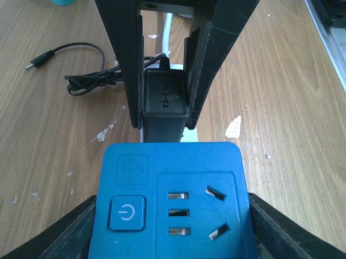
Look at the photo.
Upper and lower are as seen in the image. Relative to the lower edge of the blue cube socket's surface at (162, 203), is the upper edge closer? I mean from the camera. no
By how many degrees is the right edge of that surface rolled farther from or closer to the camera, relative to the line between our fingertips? 1° farther
